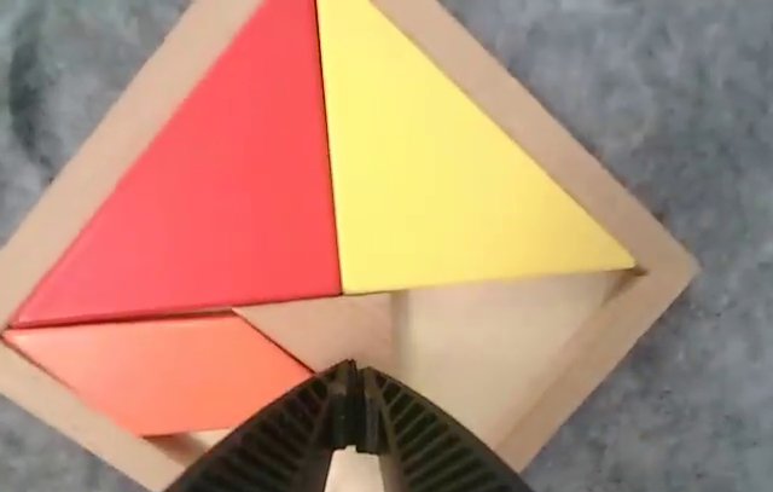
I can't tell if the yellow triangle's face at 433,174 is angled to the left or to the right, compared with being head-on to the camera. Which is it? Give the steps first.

Normal (right, down, forward): x=0.10, y=0.08, z=-0.99
Result: to the right

